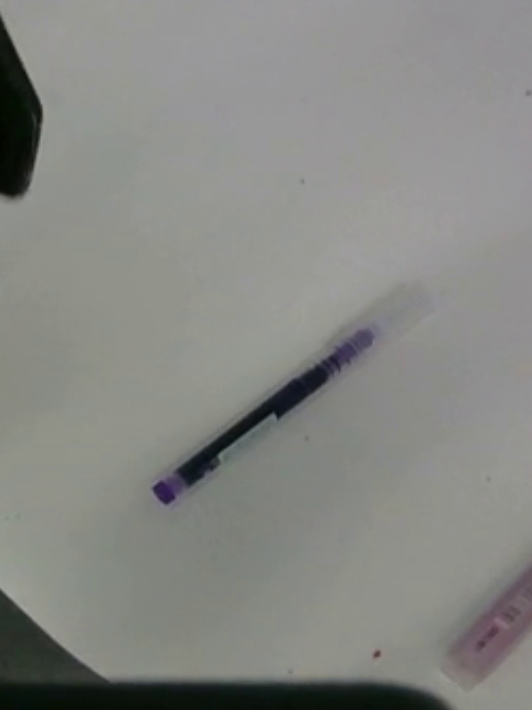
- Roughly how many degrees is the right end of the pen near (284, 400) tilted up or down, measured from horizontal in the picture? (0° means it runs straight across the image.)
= 38° up
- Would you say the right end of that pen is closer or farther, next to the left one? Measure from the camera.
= farther
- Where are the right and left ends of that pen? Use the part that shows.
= (424, 289) and (158, 499)
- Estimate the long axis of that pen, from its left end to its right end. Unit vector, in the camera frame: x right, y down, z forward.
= (0.70, -0.58, 0.40)
